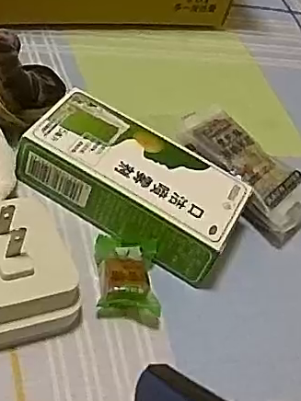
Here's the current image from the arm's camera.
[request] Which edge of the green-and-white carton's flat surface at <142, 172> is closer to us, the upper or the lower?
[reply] Lower
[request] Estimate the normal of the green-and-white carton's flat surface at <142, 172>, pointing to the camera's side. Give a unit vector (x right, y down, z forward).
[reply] [0.30, -0.66, -0.69]
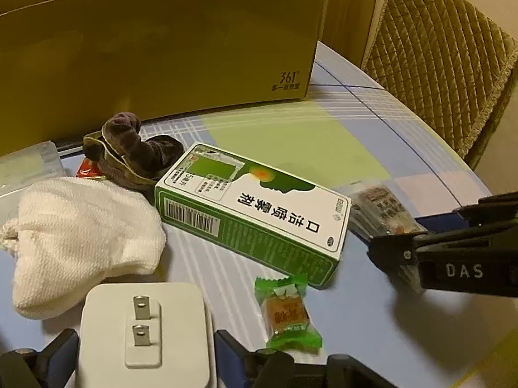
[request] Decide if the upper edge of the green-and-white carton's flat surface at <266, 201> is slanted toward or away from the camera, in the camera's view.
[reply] Away
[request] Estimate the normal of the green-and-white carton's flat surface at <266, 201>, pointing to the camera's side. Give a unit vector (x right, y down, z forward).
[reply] [0.18, -0.73, -0.66]
